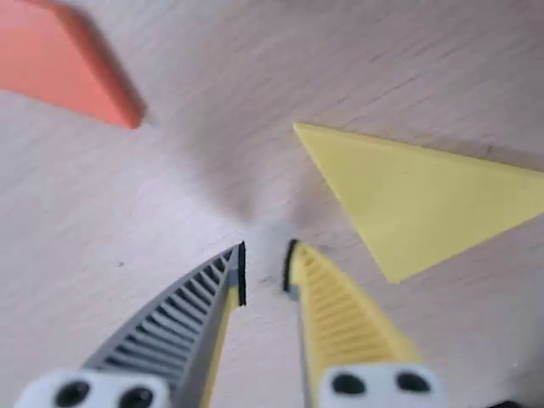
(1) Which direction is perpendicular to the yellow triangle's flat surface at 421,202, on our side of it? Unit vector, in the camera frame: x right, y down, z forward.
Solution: (0.05, 0.48, -0.88)
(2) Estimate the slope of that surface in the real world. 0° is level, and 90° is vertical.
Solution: 1°
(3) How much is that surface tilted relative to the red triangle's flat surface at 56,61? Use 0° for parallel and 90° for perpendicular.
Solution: 3°
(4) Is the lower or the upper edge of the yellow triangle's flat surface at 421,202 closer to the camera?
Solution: The upper edge
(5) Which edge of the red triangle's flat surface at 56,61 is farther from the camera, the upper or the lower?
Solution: The lower edge
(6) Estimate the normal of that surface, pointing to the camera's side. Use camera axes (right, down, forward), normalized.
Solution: (0.01, 0.50, -0.87)
